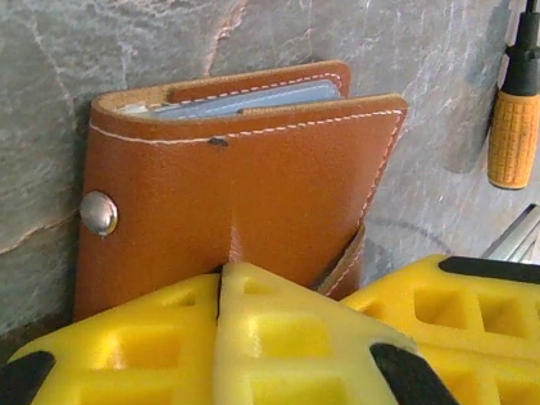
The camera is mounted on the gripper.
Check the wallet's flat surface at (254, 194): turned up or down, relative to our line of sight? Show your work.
Normal (right, down, forward): (0.70, 0.42, -0.58)
Result: Down
